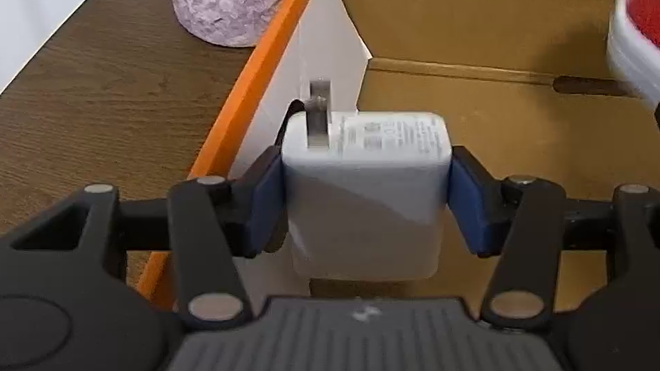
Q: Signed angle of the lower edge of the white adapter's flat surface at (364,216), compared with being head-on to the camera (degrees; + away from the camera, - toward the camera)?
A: 40
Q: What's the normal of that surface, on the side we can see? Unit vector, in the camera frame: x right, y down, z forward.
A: x=-0.10, y=0.59, z=-0.80
